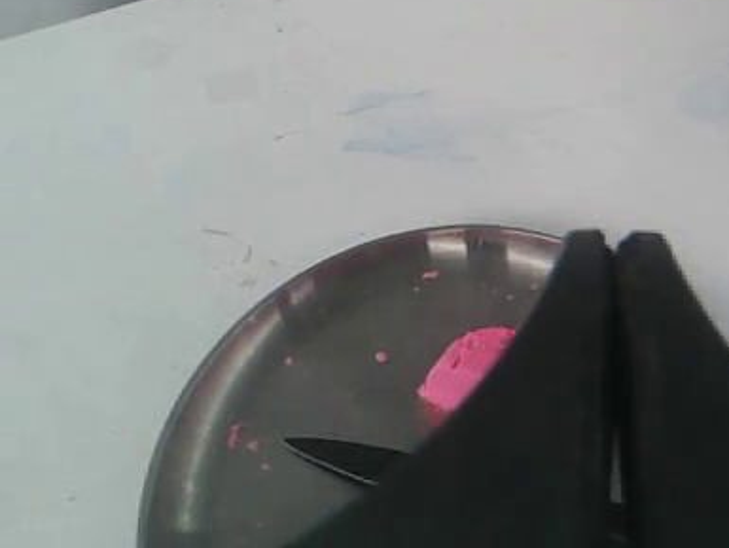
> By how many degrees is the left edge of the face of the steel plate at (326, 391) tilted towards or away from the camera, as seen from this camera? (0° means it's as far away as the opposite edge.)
3° away.
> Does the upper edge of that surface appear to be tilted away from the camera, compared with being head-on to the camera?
Yes.
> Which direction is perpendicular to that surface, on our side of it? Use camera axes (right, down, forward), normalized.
(-0.02, -0.58, -0.81)
